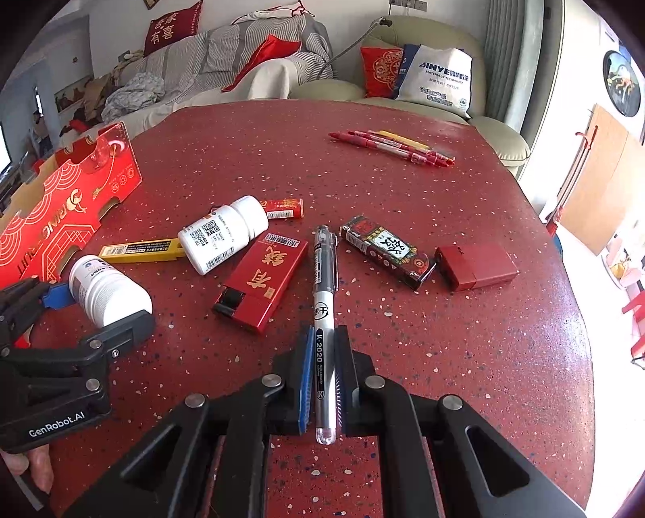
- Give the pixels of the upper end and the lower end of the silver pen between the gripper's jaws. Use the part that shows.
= (324, 225) and (324, 444)
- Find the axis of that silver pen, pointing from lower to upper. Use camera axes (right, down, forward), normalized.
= [0.00, -0.76, 0.64]
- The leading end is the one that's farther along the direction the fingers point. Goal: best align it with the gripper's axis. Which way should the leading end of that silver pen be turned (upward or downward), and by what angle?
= Turn it downward by 37°.
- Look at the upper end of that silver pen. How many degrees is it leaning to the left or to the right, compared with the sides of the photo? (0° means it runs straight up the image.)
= 0°.
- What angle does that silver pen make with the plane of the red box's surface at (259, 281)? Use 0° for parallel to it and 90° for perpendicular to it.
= 1°.
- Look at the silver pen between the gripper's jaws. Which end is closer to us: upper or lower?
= The lower end.
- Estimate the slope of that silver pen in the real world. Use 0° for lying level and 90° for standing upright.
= 1°.
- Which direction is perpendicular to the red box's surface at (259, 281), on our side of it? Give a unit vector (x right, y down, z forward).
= [0.01, -0.66, -0.75]
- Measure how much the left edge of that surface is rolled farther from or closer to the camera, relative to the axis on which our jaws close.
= Closer to the camera by 1°.
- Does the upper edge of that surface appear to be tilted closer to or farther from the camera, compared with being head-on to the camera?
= Farther from the camera.
